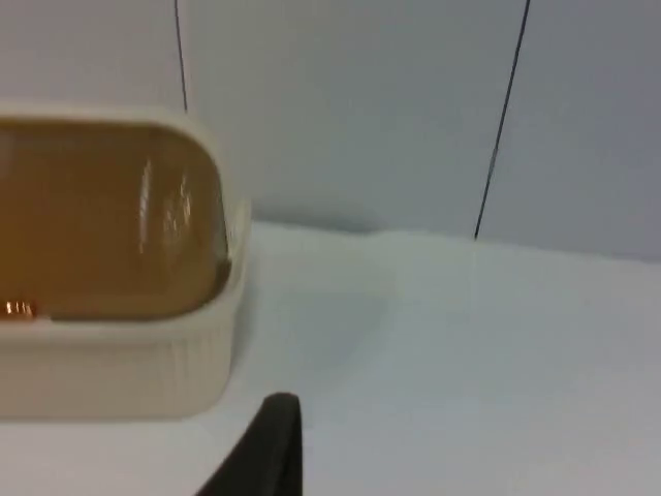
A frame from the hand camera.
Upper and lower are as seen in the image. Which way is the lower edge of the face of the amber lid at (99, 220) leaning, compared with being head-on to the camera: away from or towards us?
towards
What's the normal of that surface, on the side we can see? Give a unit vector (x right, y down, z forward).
(0.16, -0.18, -0.97)
